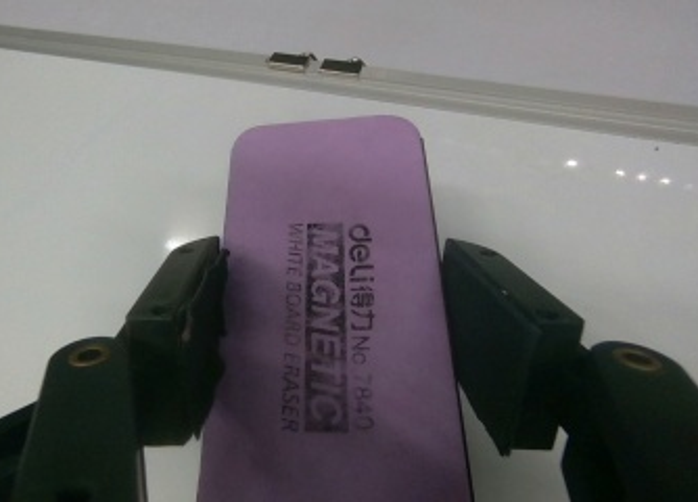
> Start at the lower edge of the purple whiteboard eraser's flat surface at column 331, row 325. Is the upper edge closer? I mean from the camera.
nope
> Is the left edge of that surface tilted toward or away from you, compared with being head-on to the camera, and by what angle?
away by 4°
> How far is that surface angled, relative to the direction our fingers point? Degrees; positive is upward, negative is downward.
42
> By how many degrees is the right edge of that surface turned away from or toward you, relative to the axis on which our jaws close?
toward by 9°
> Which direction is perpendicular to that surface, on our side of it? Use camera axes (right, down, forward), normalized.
[-0.03, -0.40, -0.92]
